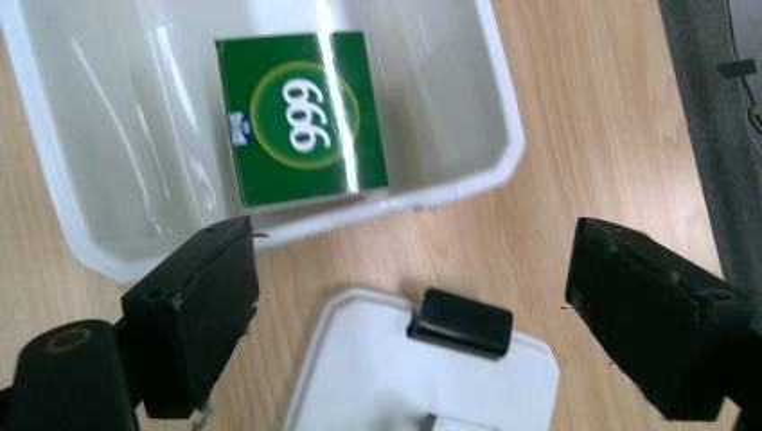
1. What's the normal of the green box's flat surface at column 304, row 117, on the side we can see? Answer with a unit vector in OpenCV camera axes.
x=0.19, y=-0.03, z=-0.98
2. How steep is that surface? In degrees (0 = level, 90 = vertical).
1 deg
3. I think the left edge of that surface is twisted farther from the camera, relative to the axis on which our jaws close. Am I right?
no
